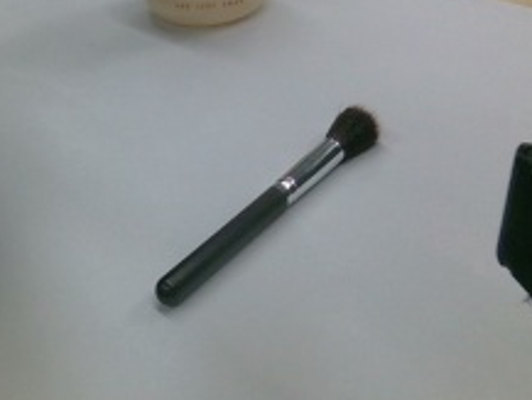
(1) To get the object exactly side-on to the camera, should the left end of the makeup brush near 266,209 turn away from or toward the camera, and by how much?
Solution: Turn it away from the camera by 35°
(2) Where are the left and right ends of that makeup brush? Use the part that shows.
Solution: 159,299 and 373,118
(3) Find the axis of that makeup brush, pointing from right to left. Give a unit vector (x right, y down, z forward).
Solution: [-0.64, 0.53, -0.55]
